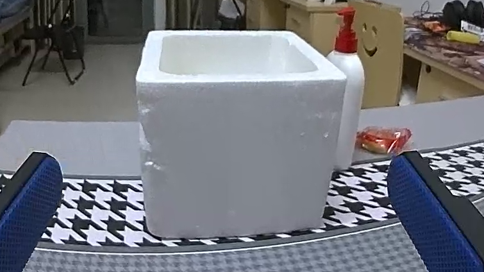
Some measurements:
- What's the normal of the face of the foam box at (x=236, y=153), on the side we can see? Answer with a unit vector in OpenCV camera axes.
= [0.16, 0.46, -0.87]
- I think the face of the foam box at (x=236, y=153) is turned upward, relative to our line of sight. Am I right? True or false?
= False.
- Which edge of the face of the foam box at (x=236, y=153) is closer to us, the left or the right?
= Left.
